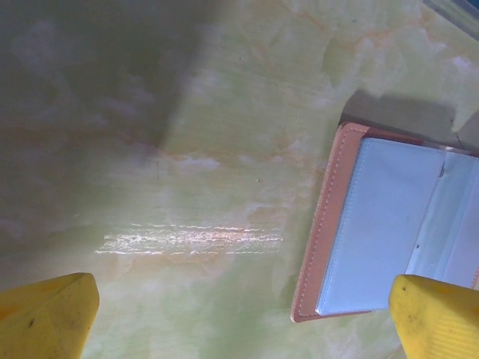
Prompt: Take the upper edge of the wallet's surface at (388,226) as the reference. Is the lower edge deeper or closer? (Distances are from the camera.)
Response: deeper

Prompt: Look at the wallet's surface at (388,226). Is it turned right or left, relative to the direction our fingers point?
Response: right

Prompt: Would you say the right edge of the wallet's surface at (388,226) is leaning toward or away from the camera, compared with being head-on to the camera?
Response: away

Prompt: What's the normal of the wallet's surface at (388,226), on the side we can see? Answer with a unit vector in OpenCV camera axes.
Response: x=0.33, y=0.25, z=-0.91

